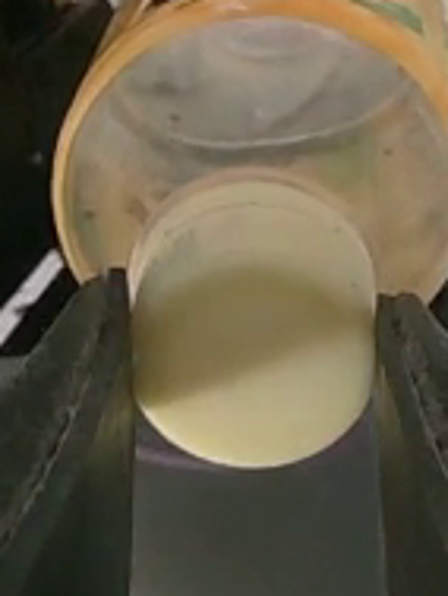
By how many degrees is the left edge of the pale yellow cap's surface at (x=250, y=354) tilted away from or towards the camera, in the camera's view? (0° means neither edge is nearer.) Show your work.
Normal (right, down, forward): x=0.01, y=0.34, z=-0.94
Result: 2° towards the camera

